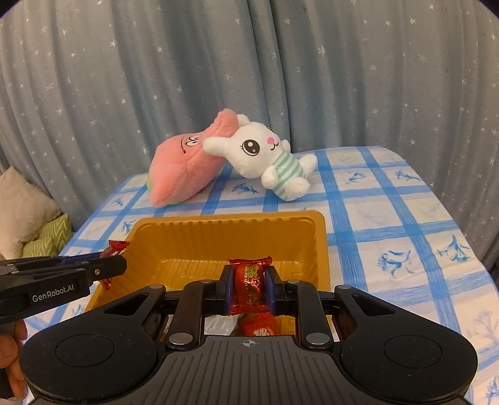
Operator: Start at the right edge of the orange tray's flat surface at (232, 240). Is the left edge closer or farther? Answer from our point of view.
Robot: Farther
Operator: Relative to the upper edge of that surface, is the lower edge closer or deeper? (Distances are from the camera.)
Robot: Deeper
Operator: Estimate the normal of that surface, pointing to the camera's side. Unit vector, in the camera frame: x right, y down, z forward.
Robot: (-0.20, 0.41, -0.89)
